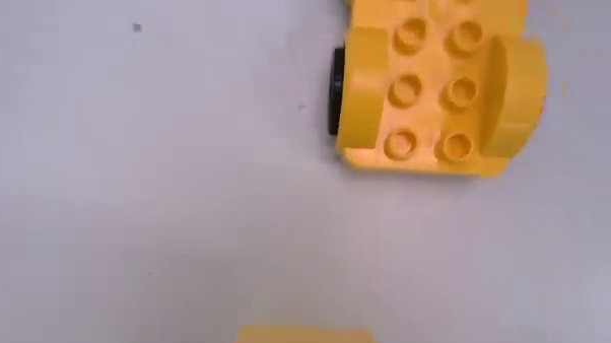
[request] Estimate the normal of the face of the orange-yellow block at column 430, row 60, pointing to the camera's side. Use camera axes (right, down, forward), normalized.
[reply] [-0.03, -0.08, -1.00]
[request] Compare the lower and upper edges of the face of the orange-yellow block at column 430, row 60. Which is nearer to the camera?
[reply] Lower
